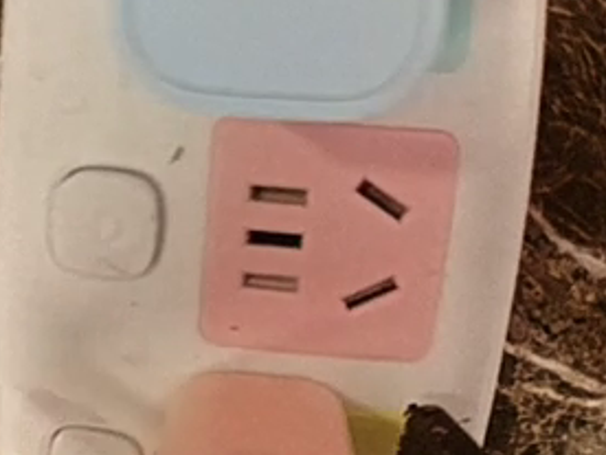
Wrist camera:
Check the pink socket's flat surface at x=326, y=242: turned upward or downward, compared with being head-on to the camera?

Downward

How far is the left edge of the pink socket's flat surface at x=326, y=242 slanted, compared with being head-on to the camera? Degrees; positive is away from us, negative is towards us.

-2

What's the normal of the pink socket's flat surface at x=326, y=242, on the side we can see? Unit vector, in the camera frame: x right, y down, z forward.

x=0.00, y=0.25, z=-0.97

